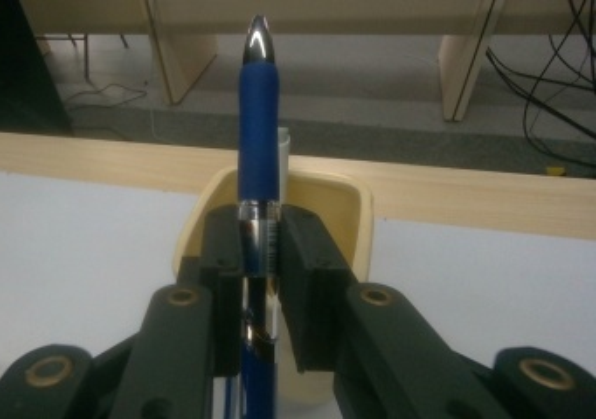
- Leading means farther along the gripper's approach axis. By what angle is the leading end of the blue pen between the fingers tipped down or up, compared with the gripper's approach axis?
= 67° up
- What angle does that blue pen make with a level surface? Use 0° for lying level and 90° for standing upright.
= 39°
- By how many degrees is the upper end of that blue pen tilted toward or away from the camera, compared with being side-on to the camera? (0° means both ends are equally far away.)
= 6° away
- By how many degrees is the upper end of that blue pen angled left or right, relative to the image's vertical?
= 1° left
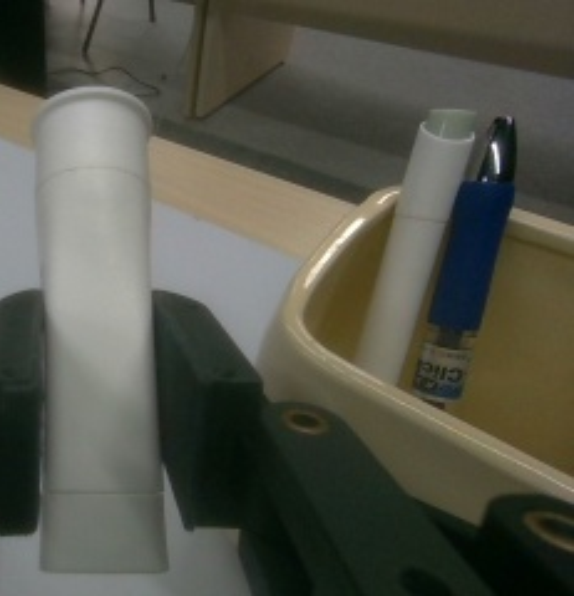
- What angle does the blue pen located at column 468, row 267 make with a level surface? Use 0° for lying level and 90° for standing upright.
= 58°
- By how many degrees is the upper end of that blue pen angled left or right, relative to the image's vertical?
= 15° right
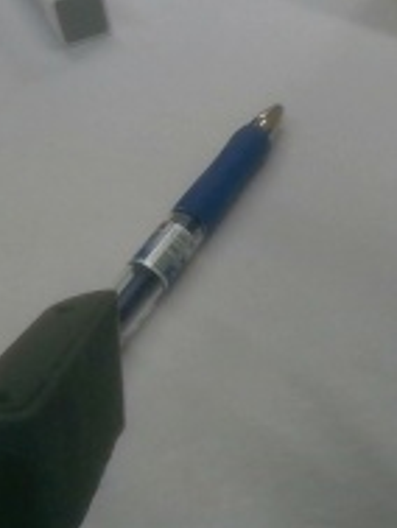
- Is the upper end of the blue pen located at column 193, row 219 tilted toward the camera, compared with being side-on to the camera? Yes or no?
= no
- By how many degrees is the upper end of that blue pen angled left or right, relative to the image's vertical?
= 37° right
